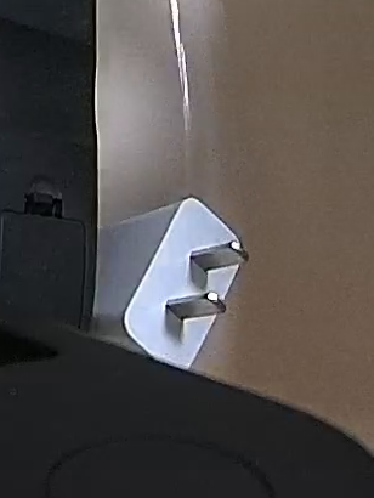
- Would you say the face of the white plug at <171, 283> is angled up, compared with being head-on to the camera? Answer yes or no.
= yes
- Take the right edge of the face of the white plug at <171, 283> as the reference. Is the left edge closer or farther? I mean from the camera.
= closer
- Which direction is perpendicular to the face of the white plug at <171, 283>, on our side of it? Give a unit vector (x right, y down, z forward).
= [0.58, -0.17, -0.80]
